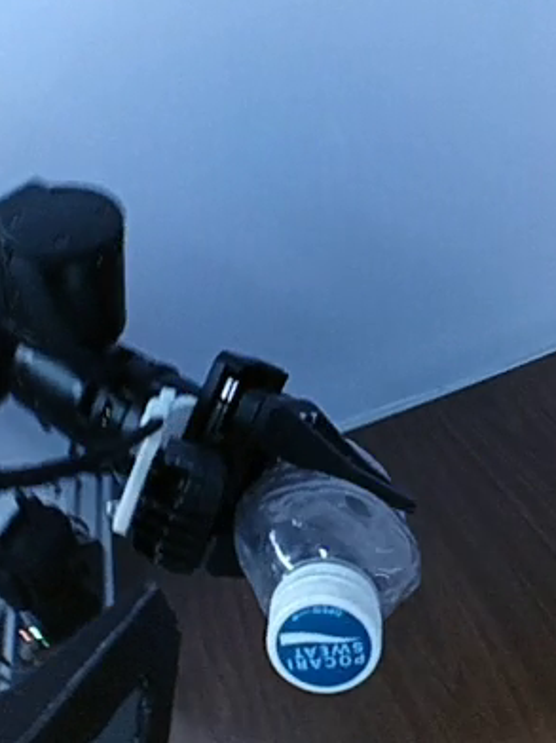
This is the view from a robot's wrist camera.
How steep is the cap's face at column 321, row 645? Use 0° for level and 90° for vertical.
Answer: 59°
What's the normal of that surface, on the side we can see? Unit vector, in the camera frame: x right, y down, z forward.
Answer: (-0.13, 0.07, -0.99)
